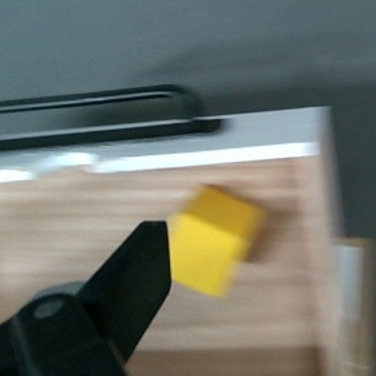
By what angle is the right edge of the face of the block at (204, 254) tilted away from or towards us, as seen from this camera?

Towards by 17°.

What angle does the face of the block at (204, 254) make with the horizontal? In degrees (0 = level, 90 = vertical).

9°.

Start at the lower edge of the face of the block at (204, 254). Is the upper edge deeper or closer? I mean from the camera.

Closer.

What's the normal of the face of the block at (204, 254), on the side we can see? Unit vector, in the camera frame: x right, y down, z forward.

x=-0.30, y=0.32, z=-0.90

